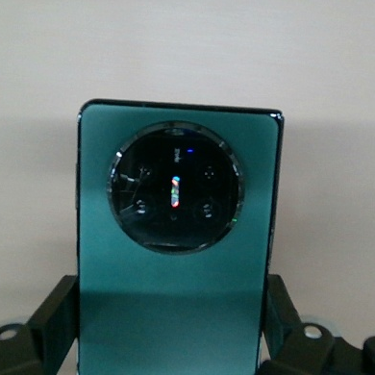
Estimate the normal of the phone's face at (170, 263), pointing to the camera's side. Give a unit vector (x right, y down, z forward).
x=-0.02, y=0.31, z=-0.95
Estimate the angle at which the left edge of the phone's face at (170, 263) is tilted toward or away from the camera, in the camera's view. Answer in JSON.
{"direction": "away", "degrees": 4}
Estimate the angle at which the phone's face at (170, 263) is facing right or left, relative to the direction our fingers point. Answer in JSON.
{"direction": "none", "degrees": 0}
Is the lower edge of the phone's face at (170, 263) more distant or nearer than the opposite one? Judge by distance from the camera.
more distant
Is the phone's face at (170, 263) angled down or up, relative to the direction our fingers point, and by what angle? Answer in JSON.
{"direction": "down", "degrees": 7}
